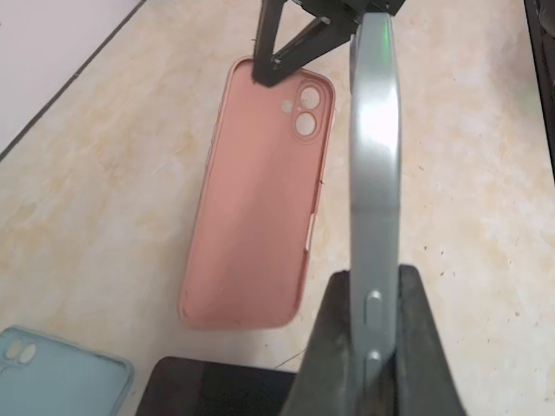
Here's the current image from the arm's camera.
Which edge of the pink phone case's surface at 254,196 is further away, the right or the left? Right.
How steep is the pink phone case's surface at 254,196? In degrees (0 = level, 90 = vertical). 53°.
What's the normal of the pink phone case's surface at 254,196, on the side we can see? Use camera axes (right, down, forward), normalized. x=0.37, y=0.04, z=-0.93
